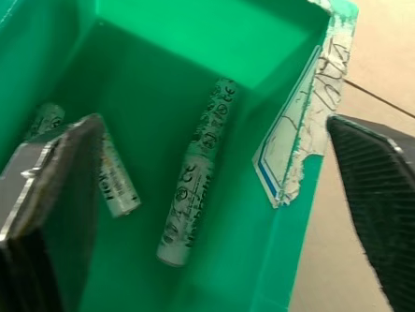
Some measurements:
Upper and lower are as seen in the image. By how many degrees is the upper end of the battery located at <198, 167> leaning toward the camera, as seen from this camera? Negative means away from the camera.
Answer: -19
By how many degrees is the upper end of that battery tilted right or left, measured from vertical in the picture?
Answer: Right by 17 deg
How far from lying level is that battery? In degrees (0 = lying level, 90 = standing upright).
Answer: 3 deg
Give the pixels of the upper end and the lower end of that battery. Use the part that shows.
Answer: <226, 78> and <168, 264>
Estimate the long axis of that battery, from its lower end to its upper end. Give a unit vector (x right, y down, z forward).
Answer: [0.28, -0.90, 0.35]
